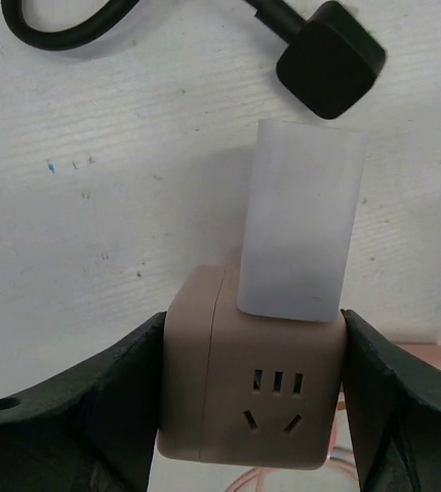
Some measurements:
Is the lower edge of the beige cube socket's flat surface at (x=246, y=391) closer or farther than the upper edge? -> farther
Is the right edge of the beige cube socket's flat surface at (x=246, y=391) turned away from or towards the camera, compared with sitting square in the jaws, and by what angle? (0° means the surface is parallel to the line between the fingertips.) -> 0°
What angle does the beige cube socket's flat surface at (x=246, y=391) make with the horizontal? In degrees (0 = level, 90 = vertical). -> 8°
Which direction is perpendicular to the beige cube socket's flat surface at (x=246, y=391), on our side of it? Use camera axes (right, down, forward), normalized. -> [-0.13, 0.16, -0.98]
